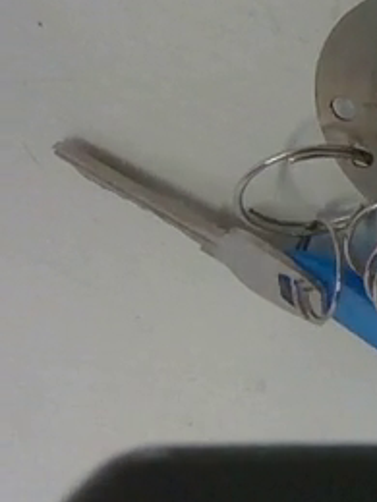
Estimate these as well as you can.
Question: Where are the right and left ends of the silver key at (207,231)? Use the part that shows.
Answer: (329,310) and (64,139)

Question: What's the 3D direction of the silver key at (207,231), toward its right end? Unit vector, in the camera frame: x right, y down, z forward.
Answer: [0.76, 0.61, -0.23]

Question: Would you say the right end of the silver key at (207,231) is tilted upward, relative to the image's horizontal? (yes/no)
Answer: no

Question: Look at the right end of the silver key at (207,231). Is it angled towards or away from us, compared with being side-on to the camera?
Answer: towards us

